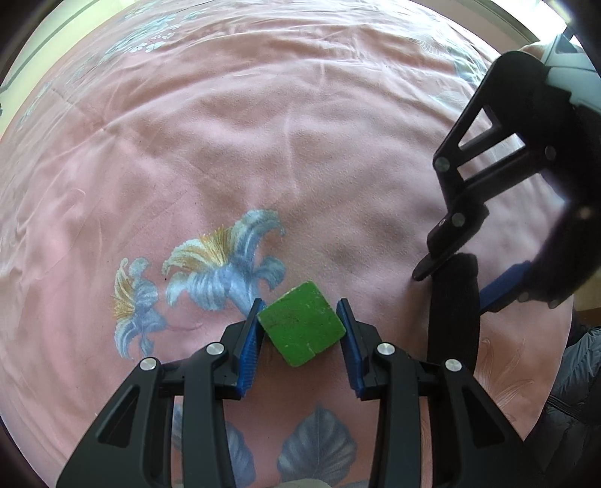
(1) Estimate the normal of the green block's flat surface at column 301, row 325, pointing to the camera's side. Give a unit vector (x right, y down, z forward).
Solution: [0.03, -0.27, -0.96]
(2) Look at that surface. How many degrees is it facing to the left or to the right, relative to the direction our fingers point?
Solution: 1 degree to the right
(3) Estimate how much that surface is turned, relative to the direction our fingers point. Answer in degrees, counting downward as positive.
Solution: -29
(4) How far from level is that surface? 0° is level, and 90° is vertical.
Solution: 1 degree
